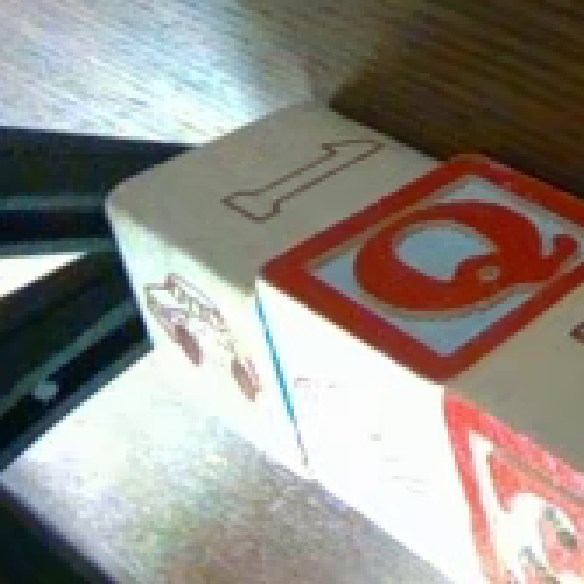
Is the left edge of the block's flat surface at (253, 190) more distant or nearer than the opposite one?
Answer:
More distant.
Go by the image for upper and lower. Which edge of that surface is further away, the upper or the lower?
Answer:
Upper.
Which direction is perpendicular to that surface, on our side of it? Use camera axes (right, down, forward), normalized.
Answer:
(-0.26, -0.79, -0.56)
